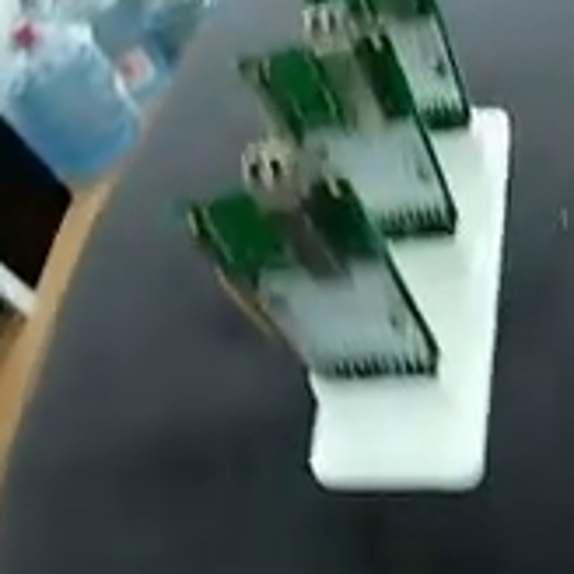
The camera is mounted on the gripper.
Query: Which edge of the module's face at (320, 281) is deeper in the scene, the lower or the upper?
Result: The lower edge
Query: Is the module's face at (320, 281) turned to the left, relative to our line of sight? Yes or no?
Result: Yes
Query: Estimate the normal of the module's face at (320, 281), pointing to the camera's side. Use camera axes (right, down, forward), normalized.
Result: [-0.18, 0.80, -0.57]
